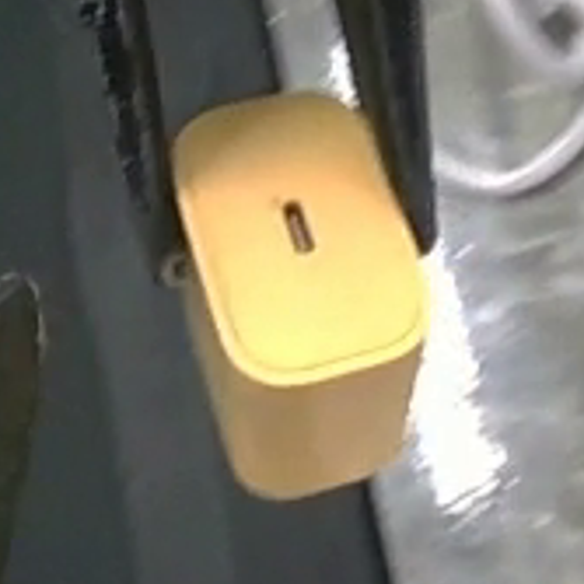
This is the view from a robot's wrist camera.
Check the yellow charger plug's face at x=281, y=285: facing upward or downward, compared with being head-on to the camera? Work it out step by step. Normal (right, down, forward): (0.00, -0.45, -0.89)
Result: Up.
